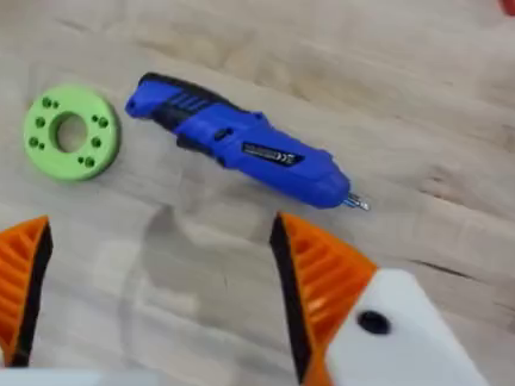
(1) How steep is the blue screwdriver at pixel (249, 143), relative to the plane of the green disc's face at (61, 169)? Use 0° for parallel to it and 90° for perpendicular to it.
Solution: 2°
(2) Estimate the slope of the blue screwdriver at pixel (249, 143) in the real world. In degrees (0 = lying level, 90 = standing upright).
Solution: 3°
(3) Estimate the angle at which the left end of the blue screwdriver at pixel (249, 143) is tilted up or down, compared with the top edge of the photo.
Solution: up by 29°
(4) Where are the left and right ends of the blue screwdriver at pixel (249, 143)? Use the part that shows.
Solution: (137, 82) and (369, 209)
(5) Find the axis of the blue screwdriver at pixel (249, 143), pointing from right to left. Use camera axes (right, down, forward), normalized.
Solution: (-0.86, -0.50, -0.04)
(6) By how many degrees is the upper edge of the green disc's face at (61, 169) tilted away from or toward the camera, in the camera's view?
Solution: away by 4°
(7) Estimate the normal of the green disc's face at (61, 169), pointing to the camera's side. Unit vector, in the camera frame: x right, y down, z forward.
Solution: (0.10, -0.01, -1.00)
